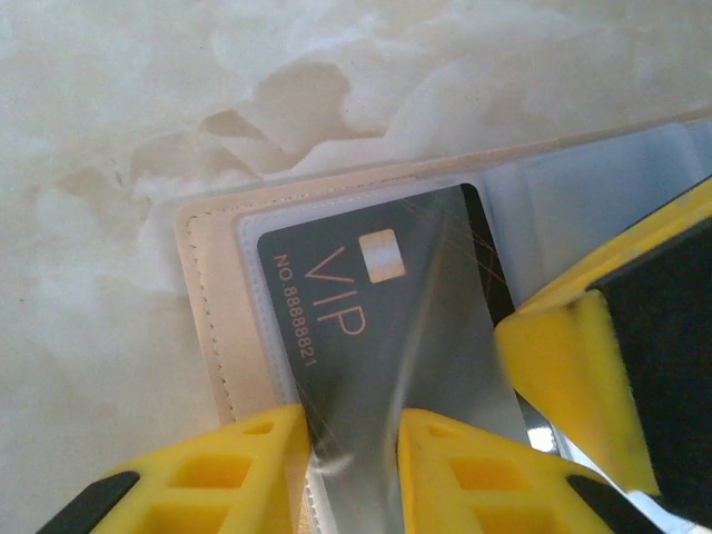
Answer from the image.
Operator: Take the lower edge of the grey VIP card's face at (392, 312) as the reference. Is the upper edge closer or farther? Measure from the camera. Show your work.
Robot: Normal (right, down, forward): (0.13, -0.24, -0.96)
Result: Farther
